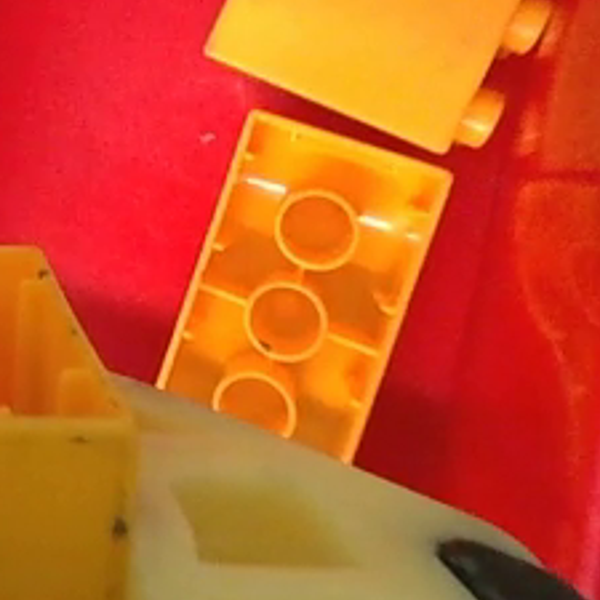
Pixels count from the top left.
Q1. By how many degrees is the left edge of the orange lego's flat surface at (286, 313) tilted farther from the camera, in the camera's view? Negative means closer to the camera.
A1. 0

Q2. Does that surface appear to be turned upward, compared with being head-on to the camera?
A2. No

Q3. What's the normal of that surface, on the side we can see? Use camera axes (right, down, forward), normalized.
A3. (0.02, 0.15, -0.99)

